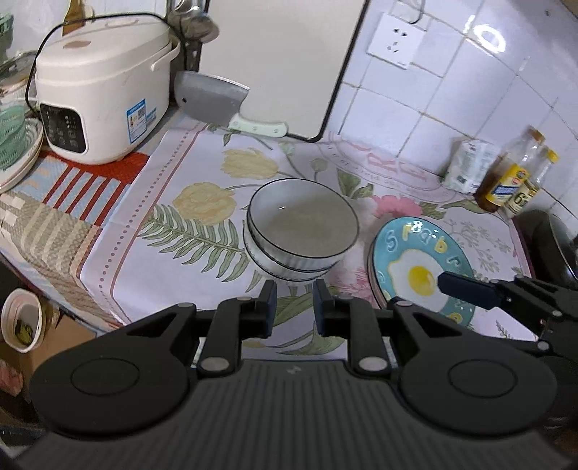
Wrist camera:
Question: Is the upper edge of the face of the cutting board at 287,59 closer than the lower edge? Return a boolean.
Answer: True

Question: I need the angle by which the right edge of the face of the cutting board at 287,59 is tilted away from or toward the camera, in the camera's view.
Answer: Toward by 8°

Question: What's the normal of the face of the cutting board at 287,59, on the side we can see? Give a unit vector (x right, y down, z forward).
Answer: [-0.12, 0.70, -0.70]

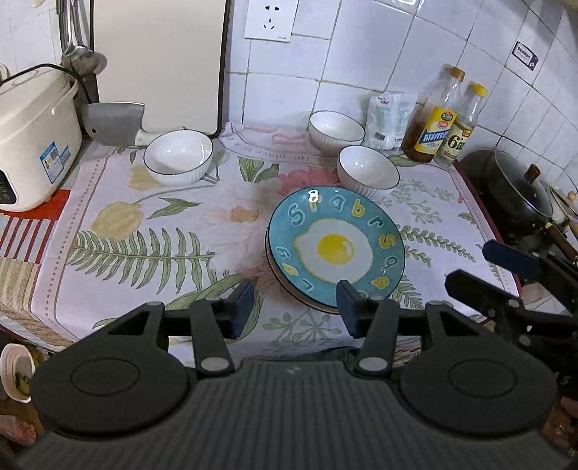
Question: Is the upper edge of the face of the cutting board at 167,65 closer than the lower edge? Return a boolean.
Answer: True

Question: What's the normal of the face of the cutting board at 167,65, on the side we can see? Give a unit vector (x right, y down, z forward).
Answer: [0.10, 0.74, -0.66]

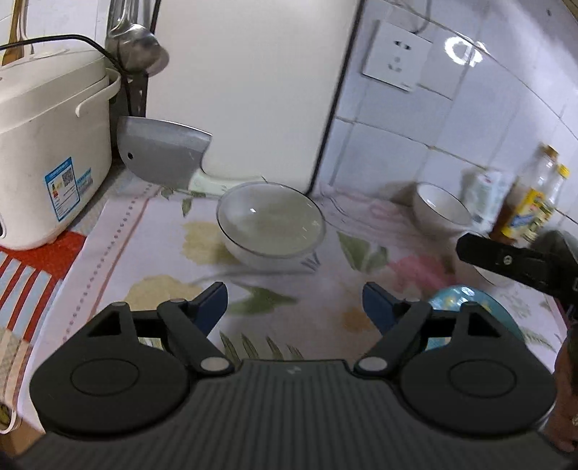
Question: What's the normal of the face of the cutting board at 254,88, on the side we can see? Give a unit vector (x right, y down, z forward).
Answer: [0.01, 0.59, -0.81]

